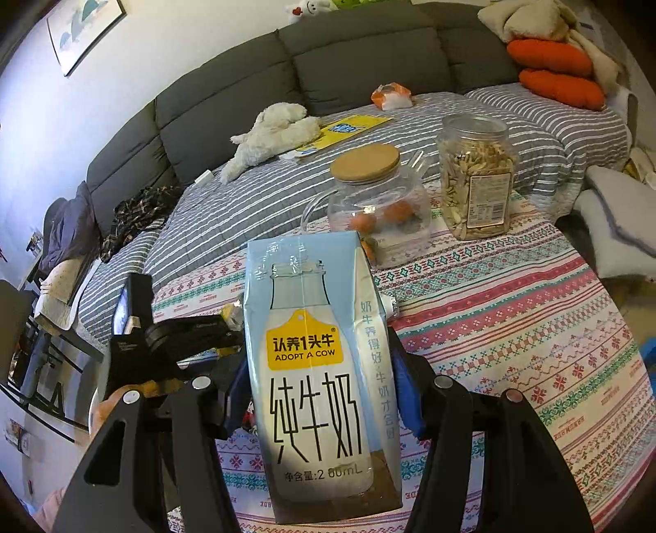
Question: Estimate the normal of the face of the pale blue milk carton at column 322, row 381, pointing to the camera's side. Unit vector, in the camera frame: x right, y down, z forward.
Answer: (0.10, -0.47, -0.88)

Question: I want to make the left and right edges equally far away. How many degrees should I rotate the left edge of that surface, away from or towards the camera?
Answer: Turn it 5 degrees away from the camera

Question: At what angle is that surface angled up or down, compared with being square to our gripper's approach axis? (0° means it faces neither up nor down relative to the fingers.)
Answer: 42 degrees up

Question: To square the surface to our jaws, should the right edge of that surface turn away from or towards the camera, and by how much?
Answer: Turn it 5 degrees towards the camera

